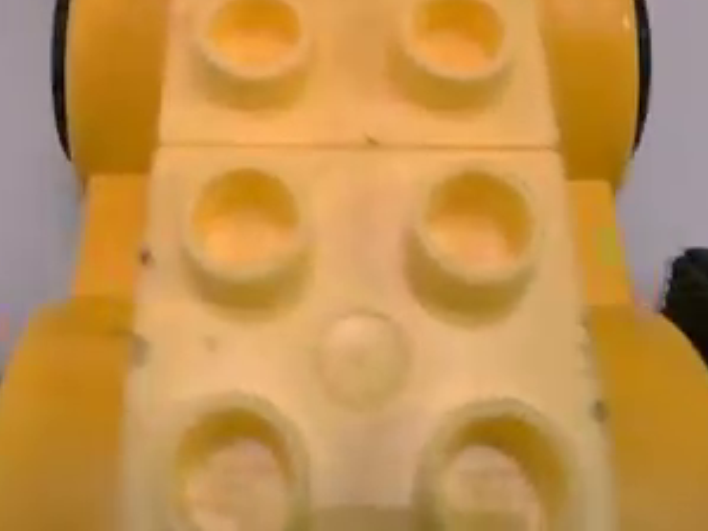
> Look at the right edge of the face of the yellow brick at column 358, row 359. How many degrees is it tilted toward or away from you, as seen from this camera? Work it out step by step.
Normal (right, down, forward): x=0.02, y=-0.35, z=-0.94
Result: 1 degree away
